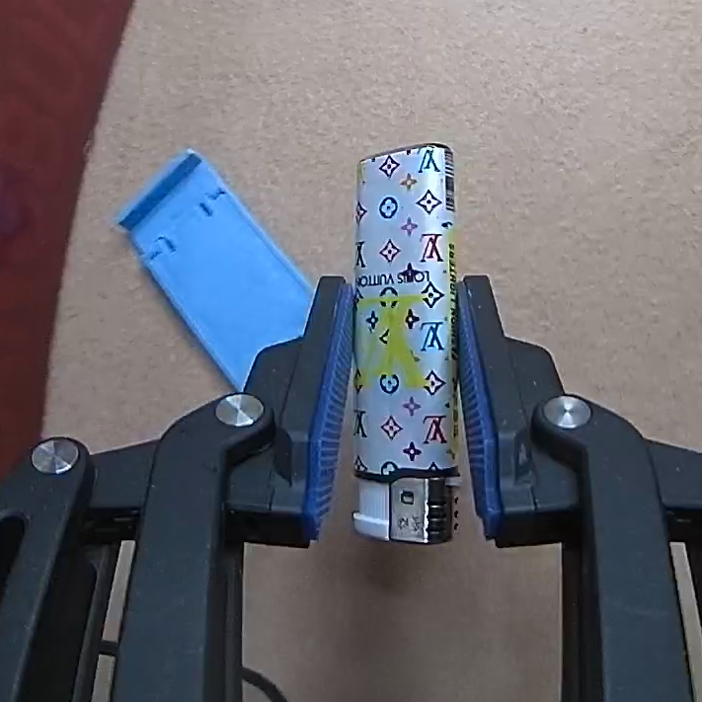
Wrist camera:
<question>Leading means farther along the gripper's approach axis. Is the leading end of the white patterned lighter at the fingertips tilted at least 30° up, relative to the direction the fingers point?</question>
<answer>Yes.</answer>
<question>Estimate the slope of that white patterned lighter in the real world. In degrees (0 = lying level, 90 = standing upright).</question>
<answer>3°.</answer>
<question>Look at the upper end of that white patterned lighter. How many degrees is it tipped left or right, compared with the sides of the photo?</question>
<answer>0°.</answer>
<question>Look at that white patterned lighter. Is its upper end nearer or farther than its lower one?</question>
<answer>Farther.</answer>
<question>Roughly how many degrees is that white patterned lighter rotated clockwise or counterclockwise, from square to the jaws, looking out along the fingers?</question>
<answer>0°.</answer>
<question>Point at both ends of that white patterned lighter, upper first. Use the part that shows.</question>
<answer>(403, 143) and (404, 544)</answer>
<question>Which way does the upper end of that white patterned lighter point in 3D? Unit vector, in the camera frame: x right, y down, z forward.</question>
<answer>(0.03, -0.99, 0.13)</answer>
